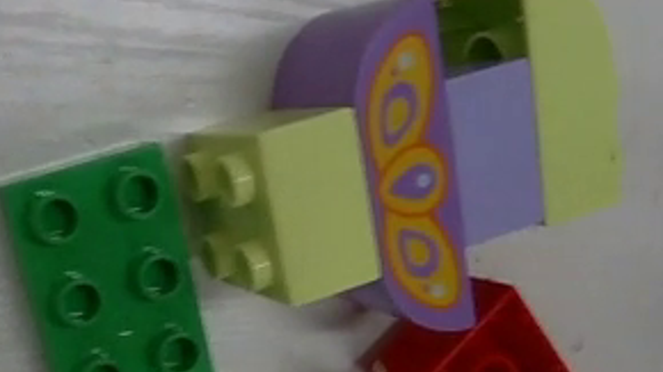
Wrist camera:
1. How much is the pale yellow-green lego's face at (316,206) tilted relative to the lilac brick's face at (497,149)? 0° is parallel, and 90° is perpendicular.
3 deg
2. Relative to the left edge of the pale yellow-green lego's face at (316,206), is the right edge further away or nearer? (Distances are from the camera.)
Further away
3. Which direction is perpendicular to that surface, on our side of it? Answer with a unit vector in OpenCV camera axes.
x=0.47, y=0.08, z=-0.88
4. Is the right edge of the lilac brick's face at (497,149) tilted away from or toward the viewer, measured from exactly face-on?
Away from the viewer
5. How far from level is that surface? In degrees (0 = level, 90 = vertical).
1 deg
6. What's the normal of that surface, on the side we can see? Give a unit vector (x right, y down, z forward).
x=0.51, y=0.07, z=-0.86
